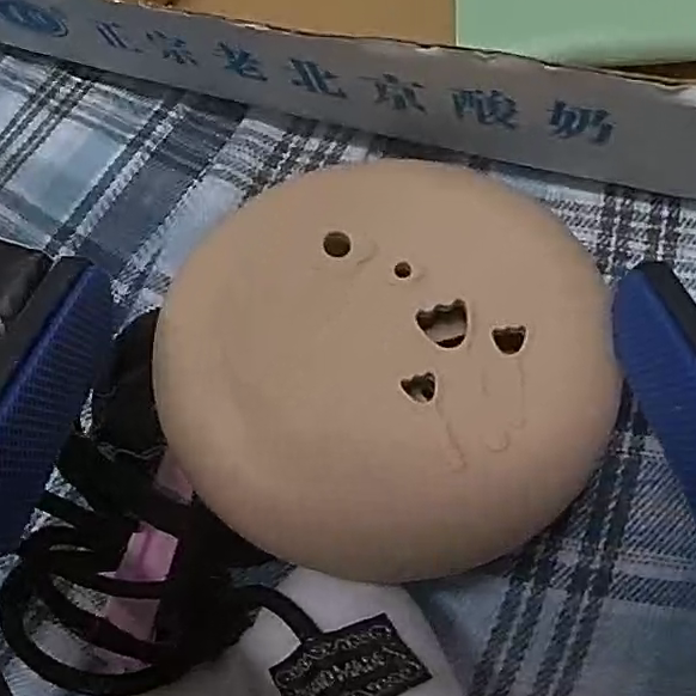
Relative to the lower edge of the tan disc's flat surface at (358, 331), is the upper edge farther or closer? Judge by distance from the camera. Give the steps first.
Normal (right, down, forward): x=-0.02, y=-0.37, z=-0.93
Result: Farther
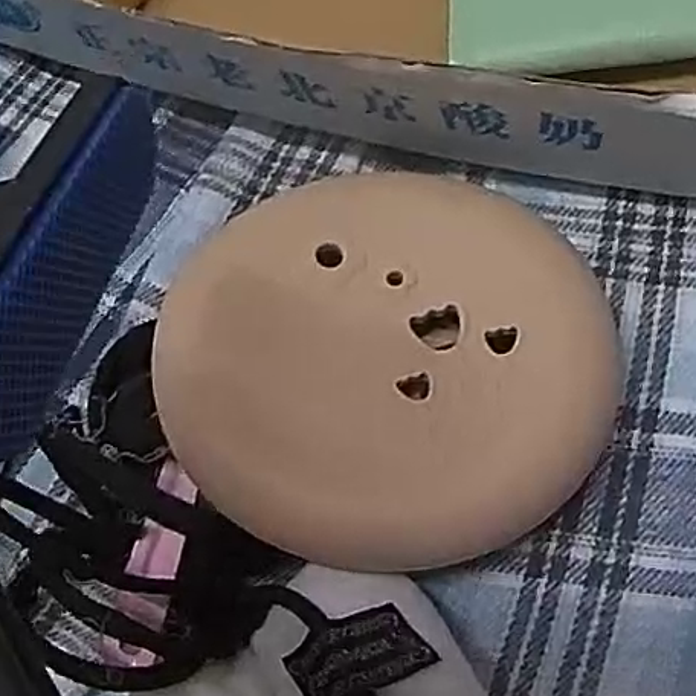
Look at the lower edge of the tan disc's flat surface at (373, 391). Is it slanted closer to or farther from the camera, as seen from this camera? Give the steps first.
Normal (right, down, forward): x=-0.11, y=-0.42, z=-0.90
Result: Closer
